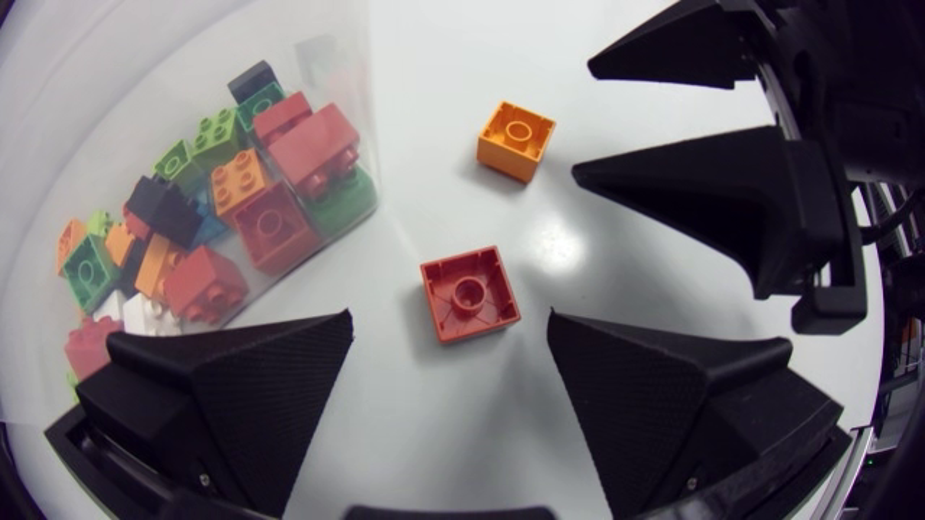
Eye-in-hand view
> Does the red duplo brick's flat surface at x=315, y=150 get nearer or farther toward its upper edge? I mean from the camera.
nearer
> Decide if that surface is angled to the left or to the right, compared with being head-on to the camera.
right
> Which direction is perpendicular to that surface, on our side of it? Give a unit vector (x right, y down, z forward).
(0.68, 0.72, -0.15)
